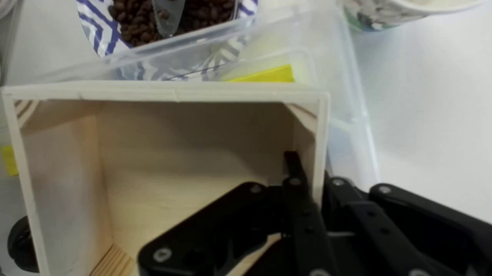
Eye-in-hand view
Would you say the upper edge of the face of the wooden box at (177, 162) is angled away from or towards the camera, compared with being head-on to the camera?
towards the camera

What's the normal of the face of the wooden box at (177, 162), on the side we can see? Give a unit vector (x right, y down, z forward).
[-0.01, 0.26, -0.97]

